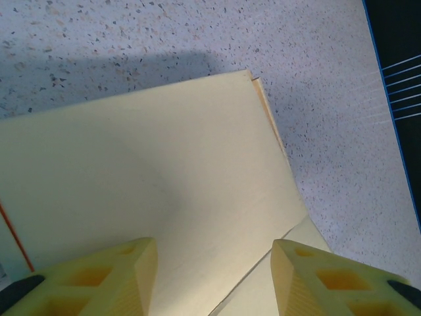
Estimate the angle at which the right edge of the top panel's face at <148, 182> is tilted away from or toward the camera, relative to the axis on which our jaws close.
away from the camera by 37 degrees
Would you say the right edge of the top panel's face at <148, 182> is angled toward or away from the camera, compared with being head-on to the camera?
away from the camera
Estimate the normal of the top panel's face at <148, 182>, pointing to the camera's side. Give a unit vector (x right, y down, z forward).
x=0.59, y=-0.21, z=-0.78
